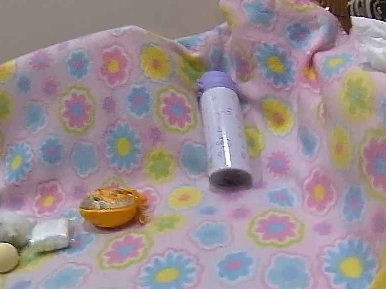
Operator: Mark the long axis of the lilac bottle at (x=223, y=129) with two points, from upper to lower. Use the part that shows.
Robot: (x=215, y=71) and (x=229, y=187)
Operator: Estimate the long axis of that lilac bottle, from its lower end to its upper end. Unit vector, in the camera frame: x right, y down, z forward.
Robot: (-0.03, -0.84, 0.54)
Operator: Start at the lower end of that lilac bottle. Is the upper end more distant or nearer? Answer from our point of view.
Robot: More distant
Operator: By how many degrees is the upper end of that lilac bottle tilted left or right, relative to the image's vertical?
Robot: 7° left
